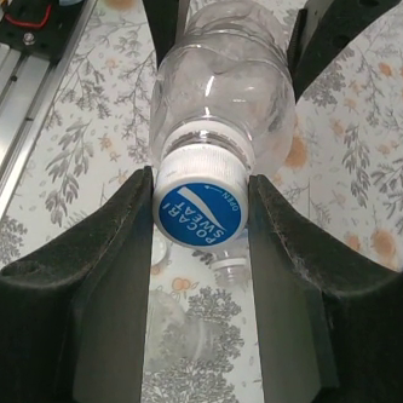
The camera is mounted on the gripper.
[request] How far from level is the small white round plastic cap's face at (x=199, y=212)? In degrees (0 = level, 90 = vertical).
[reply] 59 degrees
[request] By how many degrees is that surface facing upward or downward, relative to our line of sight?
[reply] 38 degrees down
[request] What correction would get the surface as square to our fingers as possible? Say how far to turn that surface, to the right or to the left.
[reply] 0 degrees
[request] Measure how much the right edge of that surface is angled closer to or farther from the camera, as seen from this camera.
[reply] 1 degree closer
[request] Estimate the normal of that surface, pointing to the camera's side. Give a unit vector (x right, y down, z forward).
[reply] (-0.01, 0.60, -0.80)
